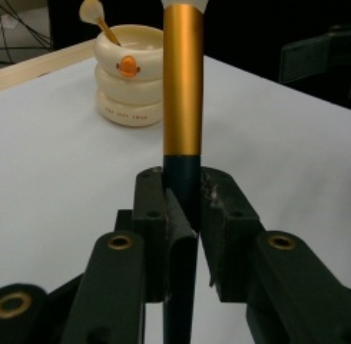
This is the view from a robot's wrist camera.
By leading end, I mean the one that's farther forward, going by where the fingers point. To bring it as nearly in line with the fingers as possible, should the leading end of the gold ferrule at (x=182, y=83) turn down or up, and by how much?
Turn it 75° down
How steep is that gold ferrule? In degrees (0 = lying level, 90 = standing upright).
48°
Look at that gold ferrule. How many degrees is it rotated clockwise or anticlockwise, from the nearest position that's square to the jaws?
1° clockwise
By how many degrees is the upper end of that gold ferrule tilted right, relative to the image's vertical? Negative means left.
1
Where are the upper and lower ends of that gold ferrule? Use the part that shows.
(x=183, y=4) and (x=181, y=154)
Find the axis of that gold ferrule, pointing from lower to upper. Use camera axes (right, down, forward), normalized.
[0.01, -1.00, -0.04]
